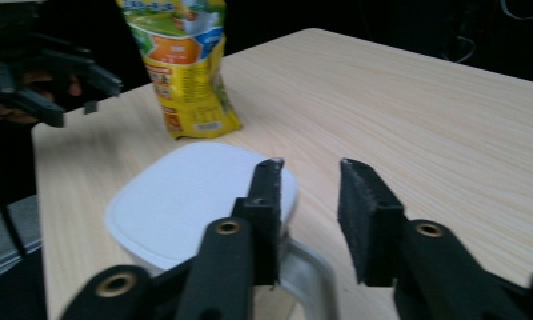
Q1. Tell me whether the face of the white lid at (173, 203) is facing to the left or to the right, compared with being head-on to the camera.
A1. Left

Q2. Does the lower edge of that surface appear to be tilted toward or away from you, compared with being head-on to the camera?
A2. Toward

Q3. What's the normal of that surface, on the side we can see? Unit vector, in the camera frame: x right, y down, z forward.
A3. (-0.10, -0.76, -0.65)

